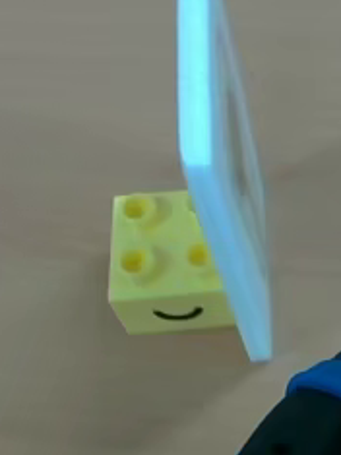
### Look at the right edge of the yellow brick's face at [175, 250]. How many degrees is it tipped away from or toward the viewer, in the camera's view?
9 degrees toward

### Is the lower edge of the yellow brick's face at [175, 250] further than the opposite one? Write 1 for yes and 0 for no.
0

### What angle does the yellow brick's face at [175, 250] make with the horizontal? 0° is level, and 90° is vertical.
7 degrees

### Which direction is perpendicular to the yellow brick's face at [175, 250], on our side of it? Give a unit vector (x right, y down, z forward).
(-0.14, -0.48, -0.87)

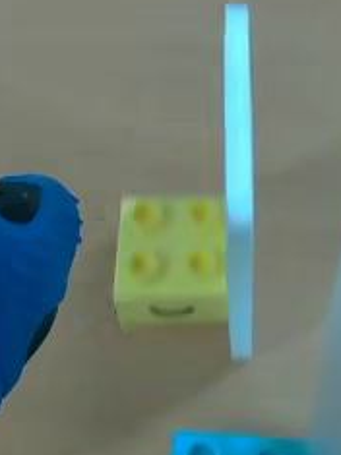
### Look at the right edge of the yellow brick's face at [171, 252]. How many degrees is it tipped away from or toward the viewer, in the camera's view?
2 degrees away

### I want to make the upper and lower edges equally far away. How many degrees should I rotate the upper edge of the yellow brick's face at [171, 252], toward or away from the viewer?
turn it 22 degrees toward the viewer

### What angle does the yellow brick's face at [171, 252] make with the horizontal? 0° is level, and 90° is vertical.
7 degrees

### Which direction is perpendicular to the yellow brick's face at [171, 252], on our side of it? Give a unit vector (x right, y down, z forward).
(0.03, -0.41, -0.91)

